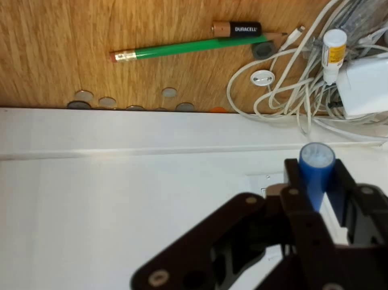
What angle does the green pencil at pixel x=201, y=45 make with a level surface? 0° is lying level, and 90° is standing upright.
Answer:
0 degrees
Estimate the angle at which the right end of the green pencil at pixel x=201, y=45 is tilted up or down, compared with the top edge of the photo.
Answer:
7 degrees up
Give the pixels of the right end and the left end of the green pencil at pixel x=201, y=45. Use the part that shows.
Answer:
x=286, y=35 and x=109, y=57
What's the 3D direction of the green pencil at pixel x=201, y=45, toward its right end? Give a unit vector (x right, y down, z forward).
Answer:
(0.98, -0.18, -0.05)
